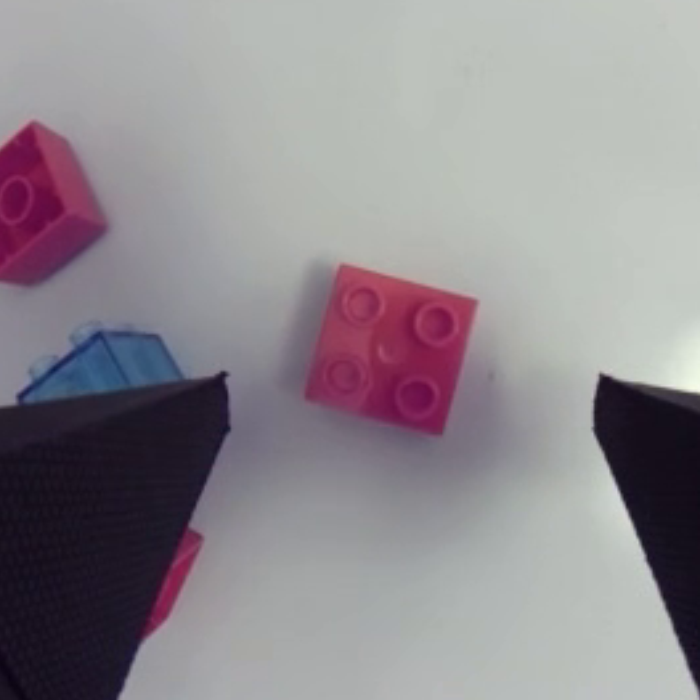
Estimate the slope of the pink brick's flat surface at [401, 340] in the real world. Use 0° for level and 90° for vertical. 1 deg
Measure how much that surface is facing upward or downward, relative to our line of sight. downward by 1 deg
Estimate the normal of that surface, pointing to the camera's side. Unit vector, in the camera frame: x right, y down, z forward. x=-0.14, y=0.03, z=-0.99
